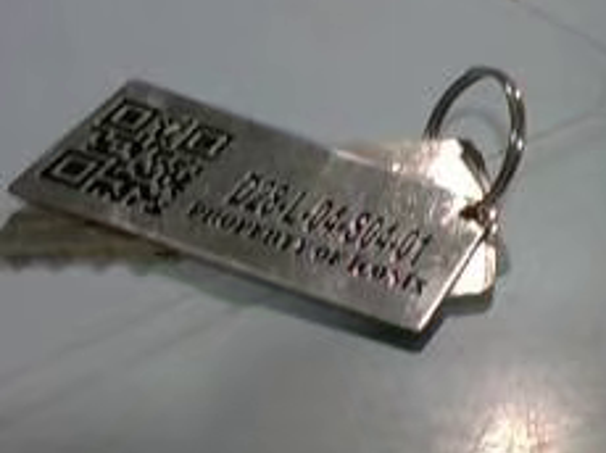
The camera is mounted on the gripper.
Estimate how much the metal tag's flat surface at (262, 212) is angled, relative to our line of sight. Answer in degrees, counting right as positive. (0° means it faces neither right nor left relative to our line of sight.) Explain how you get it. Normal (right, down, forward): (-0.09, -0.67, -0.74)
Result: -8
